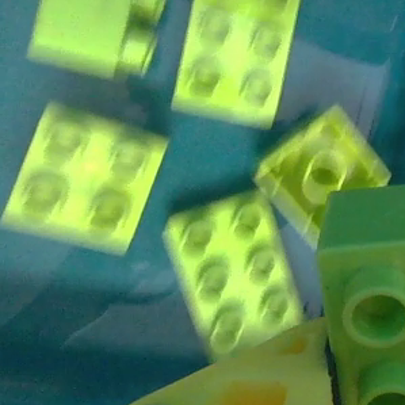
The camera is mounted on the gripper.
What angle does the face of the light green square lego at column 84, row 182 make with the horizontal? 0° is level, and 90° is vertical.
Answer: 1°.
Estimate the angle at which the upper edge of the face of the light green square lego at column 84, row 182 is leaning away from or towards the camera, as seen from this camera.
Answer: Towards the camera by 8°.
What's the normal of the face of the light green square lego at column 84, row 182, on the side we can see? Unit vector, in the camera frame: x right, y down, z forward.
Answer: (-0.01, 0.17, -0.99)
